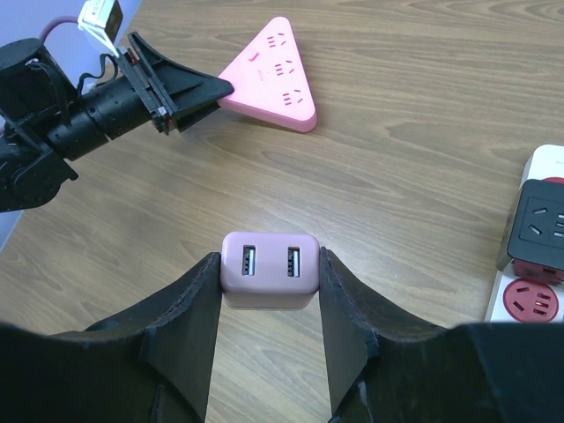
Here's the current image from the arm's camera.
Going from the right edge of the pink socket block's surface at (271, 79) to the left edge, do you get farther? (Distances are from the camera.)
yes

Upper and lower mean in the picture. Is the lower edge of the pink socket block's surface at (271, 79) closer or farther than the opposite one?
closer

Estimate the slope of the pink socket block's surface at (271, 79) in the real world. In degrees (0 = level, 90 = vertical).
11 degrees

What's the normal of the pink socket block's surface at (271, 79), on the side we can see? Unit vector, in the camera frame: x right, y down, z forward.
x=-0.19, y=-0.34, z=-0.92

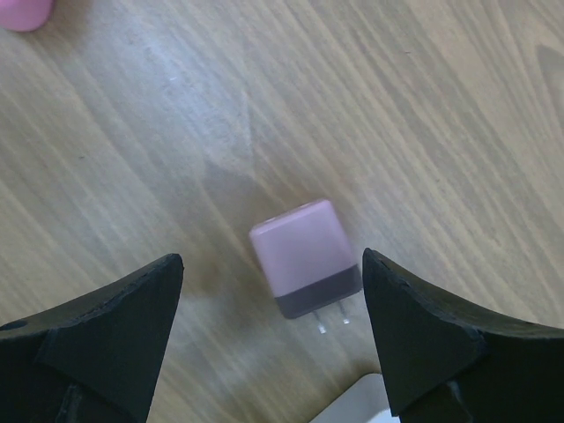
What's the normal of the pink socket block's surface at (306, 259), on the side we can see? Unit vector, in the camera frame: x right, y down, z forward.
x=0.02, y=0.07, z=-1.00

